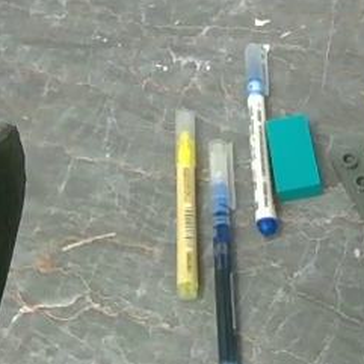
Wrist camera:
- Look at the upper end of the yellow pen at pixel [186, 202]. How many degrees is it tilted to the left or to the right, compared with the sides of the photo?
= left by 1°
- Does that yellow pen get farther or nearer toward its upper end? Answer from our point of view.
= farther
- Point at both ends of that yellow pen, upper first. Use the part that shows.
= [185, 110] and [188, 298]
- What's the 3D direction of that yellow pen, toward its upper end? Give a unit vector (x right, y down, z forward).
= (-0.01, -0.84, 0.54)
